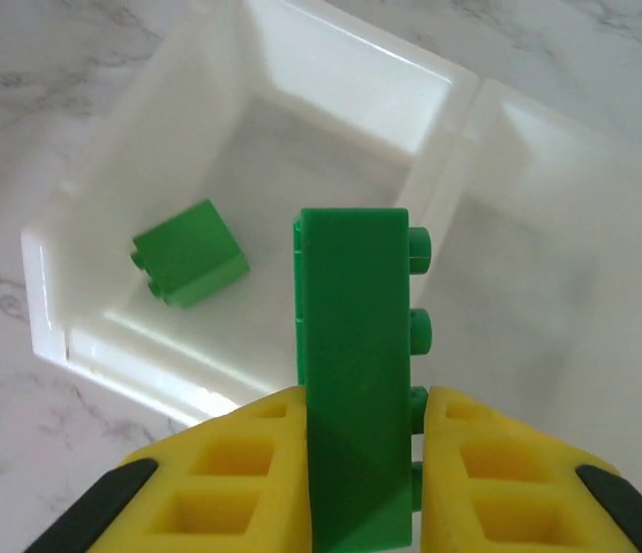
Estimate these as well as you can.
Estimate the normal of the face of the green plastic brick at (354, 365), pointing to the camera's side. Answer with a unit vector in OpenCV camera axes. (-0.03, 0.02, -1.00)
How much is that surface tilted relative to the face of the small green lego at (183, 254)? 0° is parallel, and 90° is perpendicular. 15°
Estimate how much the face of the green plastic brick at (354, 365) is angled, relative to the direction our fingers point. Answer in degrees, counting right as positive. 5
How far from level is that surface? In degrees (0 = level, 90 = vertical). 16°
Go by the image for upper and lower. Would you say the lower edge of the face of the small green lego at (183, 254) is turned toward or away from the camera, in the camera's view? toward
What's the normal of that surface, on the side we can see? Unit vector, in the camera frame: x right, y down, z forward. (0.06, -0.21, -0.98)
